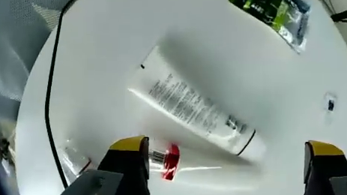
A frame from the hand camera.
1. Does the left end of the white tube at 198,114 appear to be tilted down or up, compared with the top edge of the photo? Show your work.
Ends: left 138,67; right 263,154
Result: up
